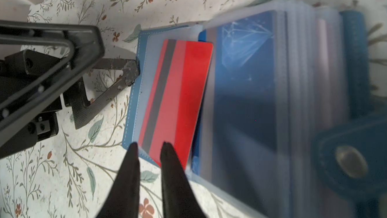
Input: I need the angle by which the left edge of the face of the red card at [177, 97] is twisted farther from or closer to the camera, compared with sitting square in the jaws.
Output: 51 deg farther
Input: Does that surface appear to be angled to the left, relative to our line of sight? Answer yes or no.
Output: yes
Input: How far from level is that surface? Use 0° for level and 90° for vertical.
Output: 14 deg
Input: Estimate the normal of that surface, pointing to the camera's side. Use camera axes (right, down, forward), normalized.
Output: [-0.63, -0.06, -0.77]
